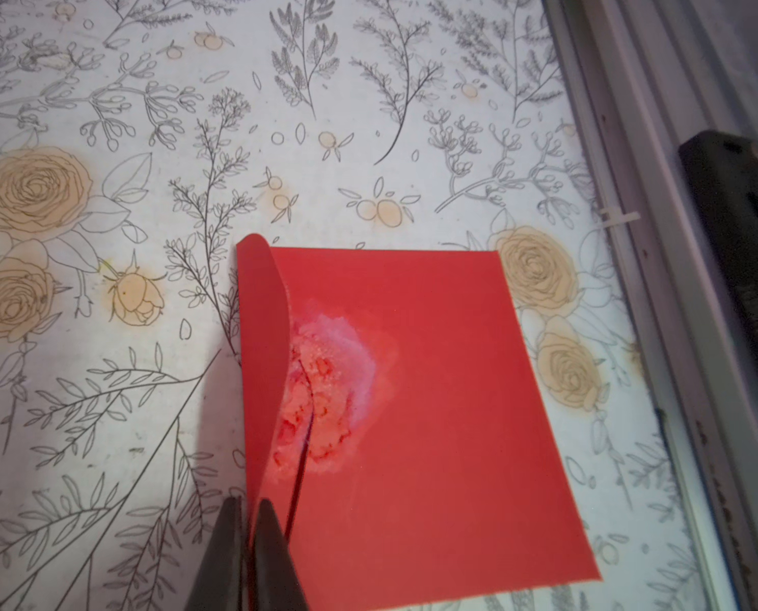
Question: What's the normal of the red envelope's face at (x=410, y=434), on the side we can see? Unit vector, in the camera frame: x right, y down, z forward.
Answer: [0.48, -0.33, -0.81]

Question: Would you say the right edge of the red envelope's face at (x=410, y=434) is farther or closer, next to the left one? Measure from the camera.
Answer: Farther

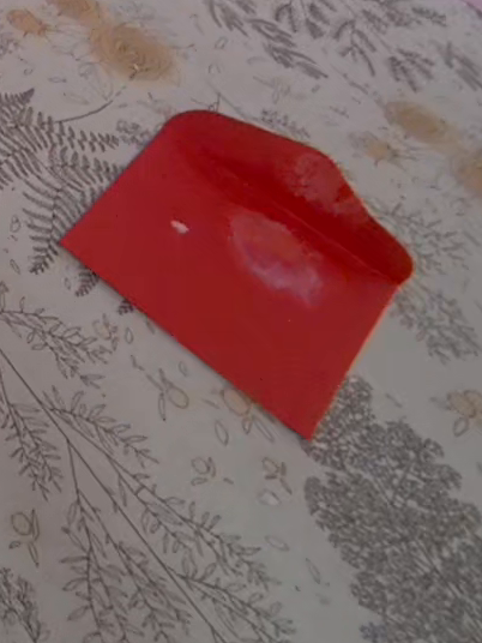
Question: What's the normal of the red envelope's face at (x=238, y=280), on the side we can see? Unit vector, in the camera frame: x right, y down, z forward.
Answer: [0.54, -0.49, -0.68]

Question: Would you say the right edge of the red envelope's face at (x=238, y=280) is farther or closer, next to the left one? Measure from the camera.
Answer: Farther

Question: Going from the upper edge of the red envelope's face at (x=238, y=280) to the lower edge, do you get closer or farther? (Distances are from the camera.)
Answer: Closer

